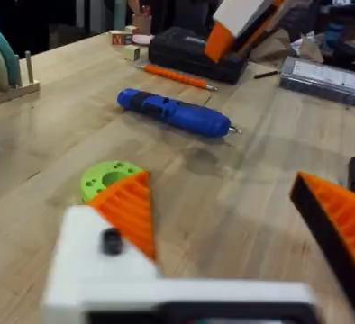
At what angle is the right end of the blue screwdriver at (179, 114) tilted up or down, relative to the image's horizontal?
17 degrees down
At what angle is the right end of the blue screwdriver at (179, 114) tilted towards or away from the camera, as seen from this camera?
17 degrees towards
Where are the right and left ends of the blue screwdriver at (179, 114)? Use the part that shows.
(241, 133) and (118, 95)
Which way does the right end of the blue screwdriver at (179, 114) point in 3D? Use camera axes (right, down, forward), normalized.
x=0.91, y=0.33, z=-0.25
